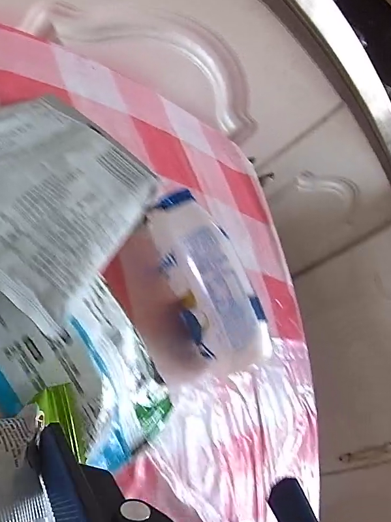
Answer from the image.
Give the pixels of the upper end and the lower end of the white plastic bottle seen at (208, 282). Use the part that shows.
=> (164, 198) and (244, 369)
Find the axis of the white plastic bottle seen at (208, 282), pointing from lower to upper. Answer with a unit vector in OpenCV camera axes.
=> [-0.46, -0.88, 0.12]
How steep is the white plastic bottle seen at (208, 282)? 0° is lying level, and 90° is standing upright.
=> 2°
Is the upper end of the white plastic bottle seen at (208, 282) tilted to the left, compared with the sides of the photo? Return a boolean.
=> True
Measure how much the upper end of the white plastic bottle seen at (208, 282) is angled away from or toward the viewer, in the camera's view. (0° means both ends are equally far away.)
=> 4° away
